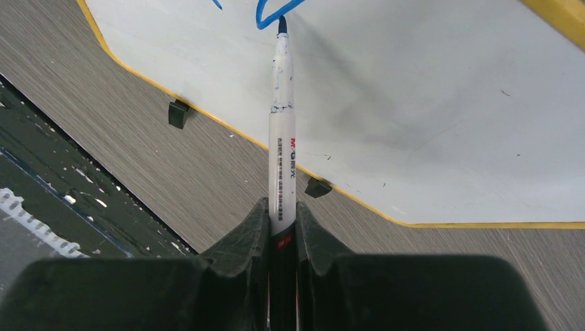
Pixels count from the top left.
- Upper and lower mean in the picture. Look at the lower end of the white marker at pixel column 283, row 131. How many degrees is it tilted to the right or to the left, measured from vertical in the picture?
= 0 deg.
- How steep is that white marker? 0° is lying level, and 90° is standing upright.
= 23 deg.
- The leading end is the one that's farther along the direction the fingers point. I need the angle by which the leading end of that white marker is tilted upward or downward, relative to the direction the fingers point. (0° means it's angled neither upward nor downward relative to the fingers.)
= 41 deg up.
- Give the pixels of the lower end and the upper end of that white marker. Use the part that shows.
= column 283, row 235 and column 283, row 17
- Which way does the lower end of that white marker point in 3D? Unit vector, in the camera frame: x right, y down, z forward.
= x=0.00, y=1.00, z=0.00
